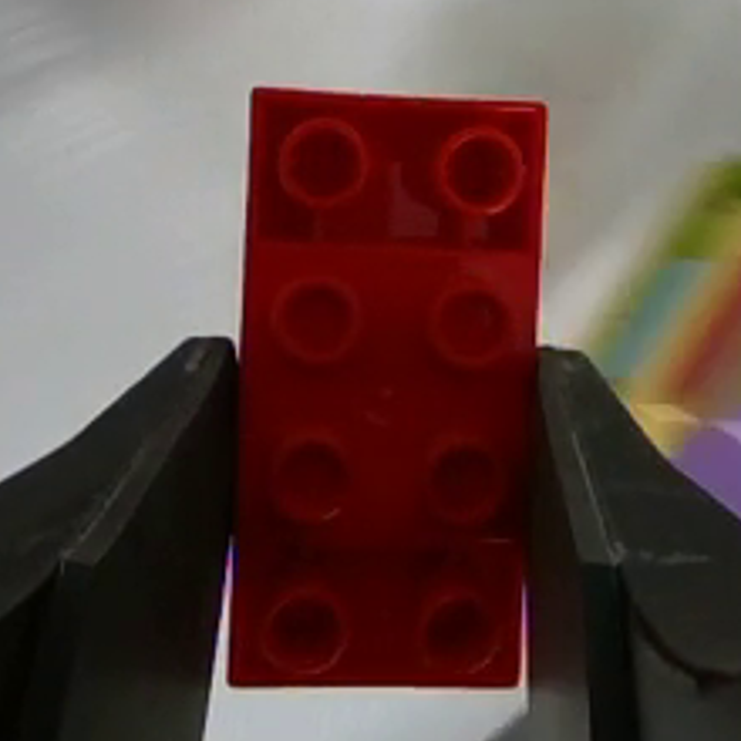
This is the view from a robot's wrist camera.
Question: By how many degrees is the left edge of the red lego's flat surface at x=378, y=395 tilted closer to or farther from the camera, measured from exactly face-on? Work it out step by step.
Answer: Normal (right, down, forward): [0.08, 0.20, -0.98]
Result: Closer to the camera by 5 deg.

